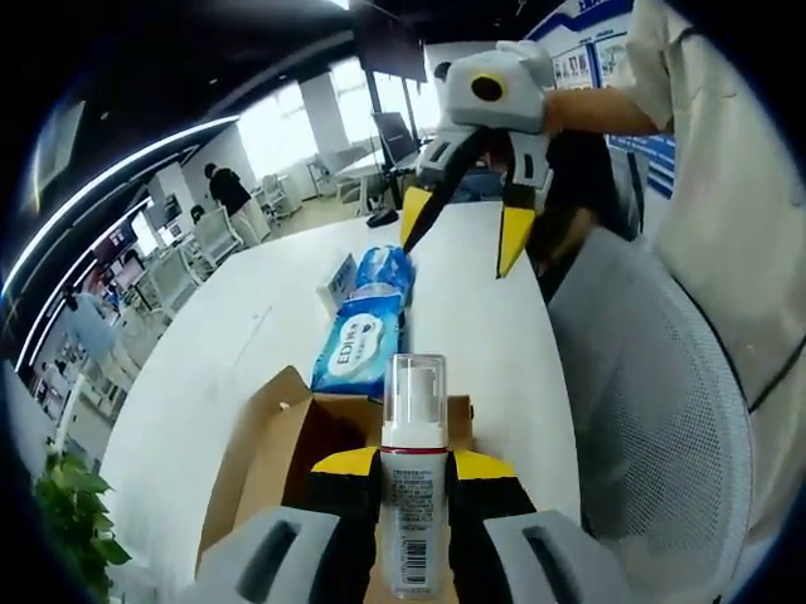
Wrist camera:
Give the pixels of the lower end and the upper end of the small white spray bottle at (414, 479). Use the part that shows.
(411, 598) and (417, 355)
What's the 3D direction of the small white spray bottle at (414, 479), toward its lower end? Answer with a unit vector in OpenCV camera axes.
[-0.04, 0.89, -0.45]
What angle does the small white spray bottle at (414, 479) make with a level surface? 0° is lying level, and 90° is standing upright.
22 deg
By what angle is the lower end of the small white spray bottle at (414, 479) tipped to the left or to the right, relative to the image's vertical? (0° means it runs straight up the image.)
left by 1 deg
